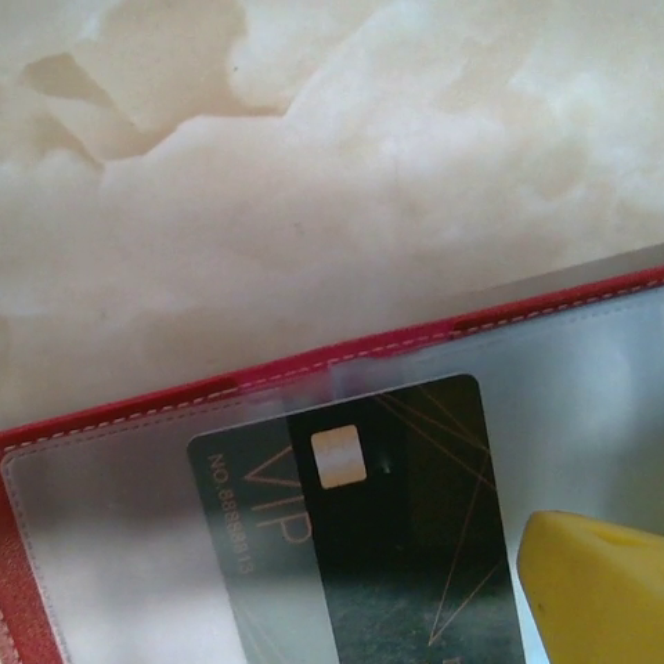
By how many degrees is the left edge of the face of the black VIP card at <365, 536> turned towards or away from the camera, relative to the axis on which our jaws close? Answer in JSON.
{"direction": "towards", "degrees": 2}
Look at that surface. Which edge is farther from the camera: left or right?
right
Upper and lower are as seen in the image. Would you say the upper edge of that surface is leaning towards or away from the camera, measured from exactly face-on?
towards
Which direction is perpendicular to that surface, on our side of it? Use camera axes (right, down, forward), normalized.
x=0.18, y=0.13, z=-0.97
